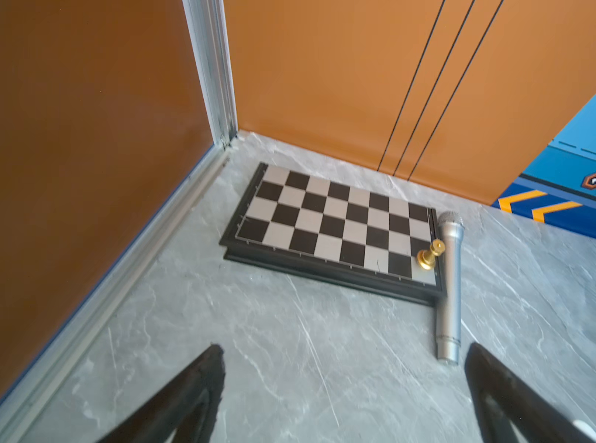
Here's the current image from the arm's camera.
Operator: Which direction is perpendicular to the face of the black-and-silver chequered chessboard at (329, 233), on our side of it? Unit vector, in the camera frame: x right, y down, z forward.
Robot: (0.06, -0.59, -0.80)
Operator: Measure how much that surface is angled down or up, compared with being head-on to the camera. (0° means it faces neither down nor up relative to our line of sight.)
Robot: up by 34°
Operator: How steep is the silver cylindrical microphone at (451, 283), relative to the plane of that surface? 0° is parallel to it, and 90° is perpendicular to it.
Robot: 4°
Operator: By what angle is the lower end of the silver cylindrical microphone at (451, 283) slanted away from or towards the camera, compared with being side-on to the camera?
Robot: towards by 29°
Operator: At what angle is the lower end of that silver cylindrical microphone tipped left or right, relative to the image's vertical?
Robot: left by 2°
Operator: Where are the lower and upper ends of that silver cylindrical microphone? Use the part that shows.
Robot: (448, 363) and (453, 211)
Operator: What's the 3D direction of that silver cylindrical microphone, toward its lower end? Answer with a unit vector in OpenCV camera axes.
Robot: (-0.39, 0.77, -0.51)
